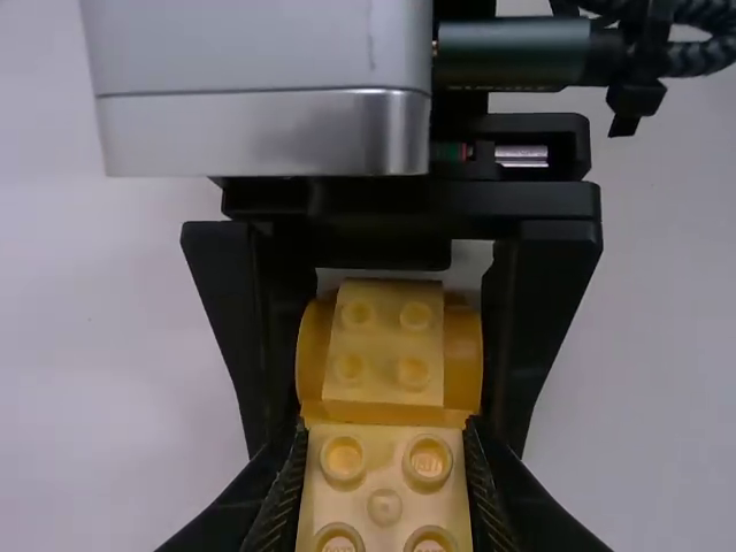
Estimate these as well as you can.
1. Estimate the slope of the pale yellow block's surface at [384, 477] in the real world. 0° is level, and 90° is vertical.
2 degrees
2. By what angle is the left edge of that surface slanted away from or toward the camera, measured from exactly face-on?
0 degrees
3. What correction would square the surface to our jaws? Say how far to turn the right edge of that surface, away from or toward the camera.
0 degrees
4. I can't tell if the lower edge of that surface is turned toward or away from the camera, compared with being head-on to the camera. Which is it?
toward the camera
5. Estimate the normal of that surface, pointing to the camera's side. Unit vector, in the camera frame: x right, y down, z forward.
x=-0.03, y=-0.58, z=-0.81
